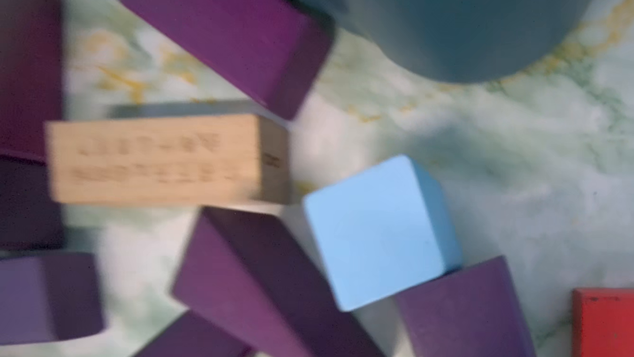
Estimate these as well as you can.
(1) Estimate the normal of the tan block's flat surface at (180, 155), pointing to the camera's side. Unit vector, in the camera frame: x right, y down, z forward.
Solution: [-0.50, -0.11, -0.86]
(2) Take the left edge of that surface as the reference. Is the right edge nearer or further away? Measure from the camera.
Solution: Nearer
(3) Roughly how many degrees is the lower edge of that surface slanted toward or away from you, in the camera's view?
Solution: Toward by 9 degrees
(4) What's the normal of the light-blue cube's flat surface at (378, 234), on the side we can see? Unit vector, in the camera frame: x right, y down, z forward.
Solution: [-0.50, -0.14, -0.86]
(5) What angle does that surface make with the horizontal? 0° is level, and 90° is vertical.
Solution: 2 degrees
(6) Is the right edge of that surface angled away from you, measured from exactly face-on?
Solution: No
